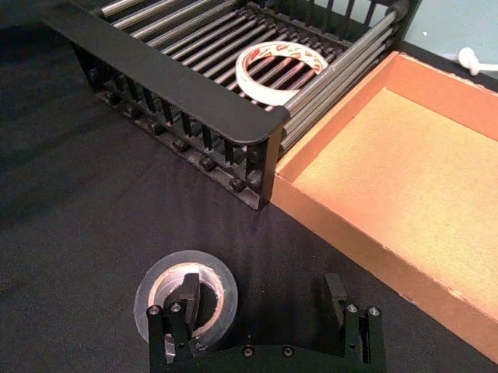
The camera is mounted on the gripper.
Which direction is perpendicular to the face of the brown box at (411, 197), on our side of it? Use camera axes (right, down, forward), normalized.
(0.01, -0.58, -0.81)
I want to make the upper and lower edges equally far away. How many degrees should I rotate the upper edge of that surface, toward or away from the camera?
turn it toward the camera by 37°
